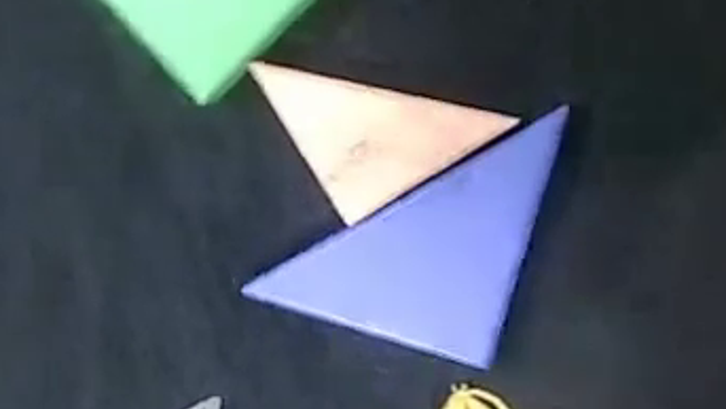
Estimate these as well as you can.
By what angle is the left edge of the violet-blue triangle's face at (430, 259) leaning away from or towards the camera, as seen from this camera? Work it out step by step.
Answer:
Normal (right, down, forward): (-0.17, 0.15, -0.97)
Result: 6 degrees away.
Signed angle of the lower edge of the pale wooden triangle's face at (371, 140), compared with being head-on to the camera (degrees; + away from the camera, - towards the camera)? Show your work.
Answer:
Normal (right, down, forward): (-0.14, 0.15, -0.98)
Result: 5
